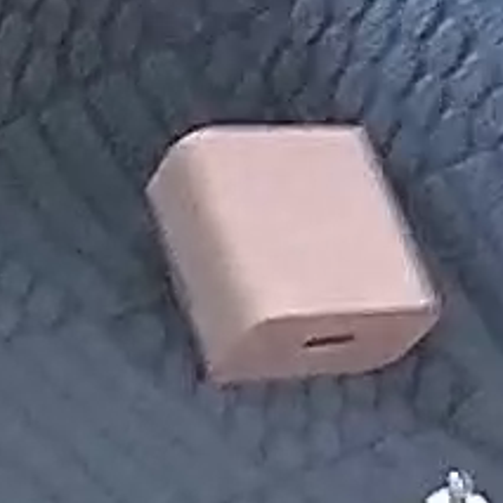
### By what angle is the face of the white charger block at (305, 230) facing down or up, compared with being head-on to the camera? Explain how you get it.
Normal (right, down, forward): x=0.38, y=-0.53, z=-0.76
Result: 36° up

